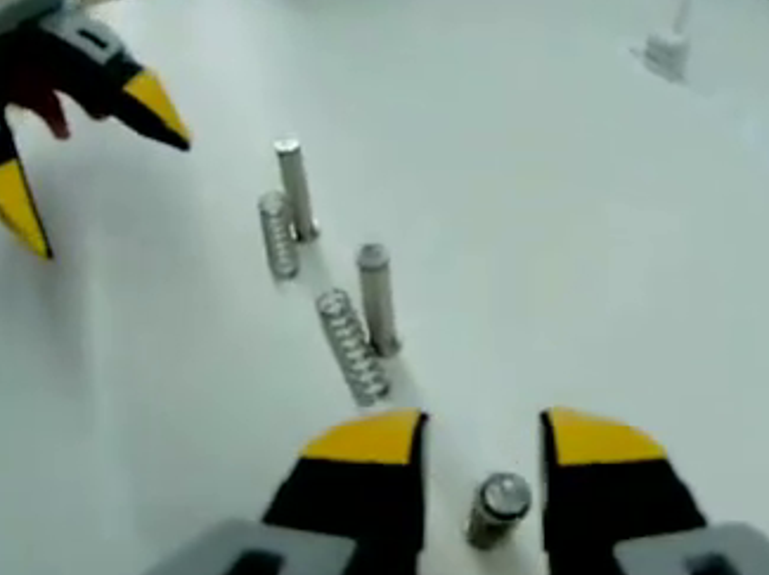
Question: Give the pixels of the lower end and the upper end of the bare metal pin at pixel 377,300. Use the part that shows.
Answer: 386,356 and 370,244

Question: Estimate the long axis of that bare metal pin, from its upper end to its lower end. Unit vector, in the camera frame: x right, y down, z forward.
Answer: x=0.07, y=0.64, z=0.77

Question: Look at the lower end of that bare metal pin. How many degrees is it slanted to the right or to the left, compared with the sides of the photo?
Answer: 8° right

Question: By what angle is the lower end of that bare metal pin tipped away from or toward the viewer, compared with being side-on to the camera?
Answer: 53° away

